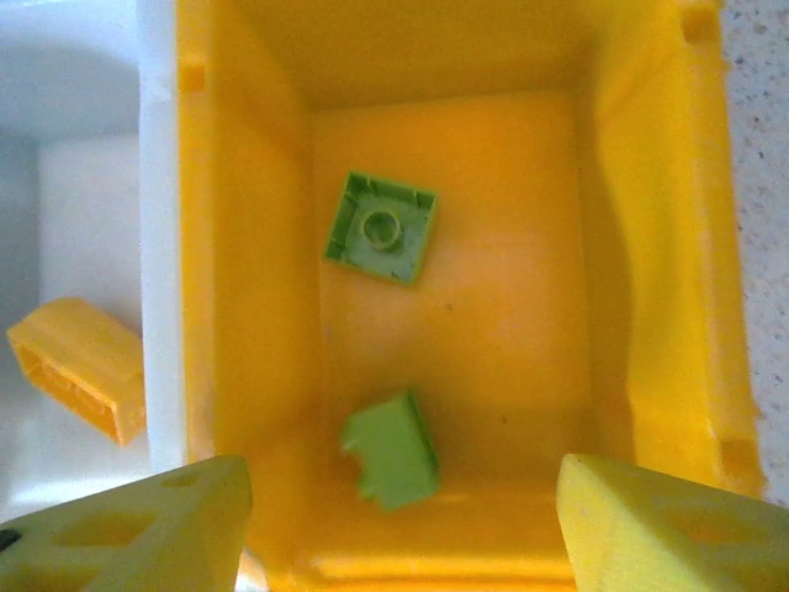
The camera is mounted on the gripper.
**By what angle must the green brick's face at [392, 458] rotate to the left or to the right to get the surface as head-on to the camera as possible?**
turn it 7 degrees right

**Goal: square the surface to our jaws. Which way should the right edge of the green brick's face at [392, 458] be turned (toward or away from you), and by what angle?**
turn it 6 degrees away from me

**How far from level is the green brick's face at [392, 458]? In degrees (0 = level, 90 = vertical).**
1 degree

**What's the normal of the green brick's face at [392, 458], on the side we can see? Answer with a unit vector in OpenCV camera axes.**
x=-0.11, y=-0.05, z=-0.99

